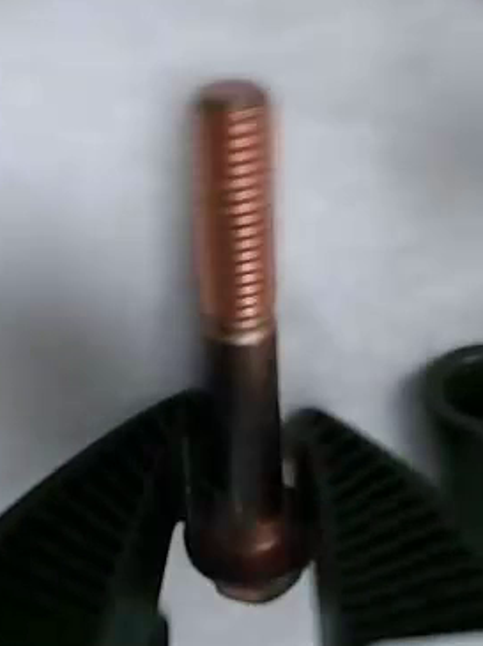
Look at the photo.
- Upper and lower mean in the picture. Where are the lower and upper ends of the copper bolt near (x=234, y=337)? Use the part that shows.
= (x=238, y=601) and (x=231, y=82)
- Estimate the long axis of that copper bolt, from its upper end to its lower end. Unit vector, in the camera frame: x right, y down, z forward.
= x=0.01, y=0.87, z=0.49
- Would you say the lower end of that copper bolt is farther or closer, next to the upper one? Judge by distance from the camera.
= Farther
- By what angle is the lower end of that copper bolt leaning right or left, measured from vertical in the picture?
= 1 degree right
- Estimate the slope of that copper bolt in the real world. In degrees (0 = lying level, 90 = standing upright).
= 6 degrees
